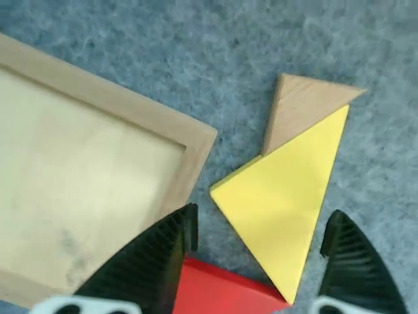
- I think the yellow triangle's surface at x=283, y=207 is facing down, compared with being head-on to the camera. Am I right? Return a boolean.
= True
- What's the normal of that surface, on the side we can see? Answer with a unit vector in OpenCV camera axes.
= x=-0.02, y=0.25, z=-0.97
